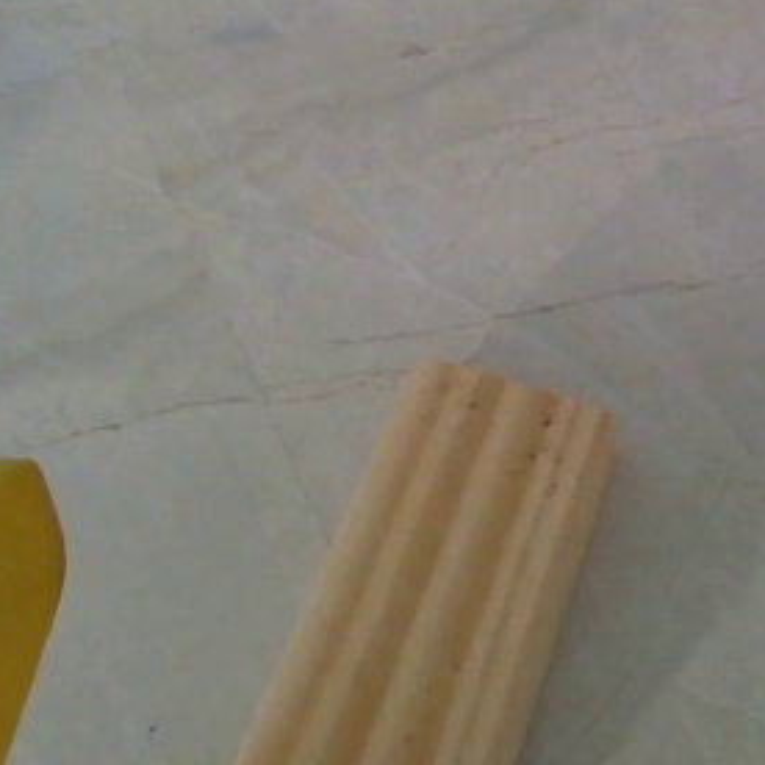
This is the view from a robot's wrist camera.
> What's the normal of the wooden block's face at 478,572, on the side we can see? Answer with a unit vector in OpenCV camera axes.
x=-0.26, y=-0.41, z=-0.88
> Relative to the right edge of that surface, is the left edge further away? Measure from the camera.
Yes.
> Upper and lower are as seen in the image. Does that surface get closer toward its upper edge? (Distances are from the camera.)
No.
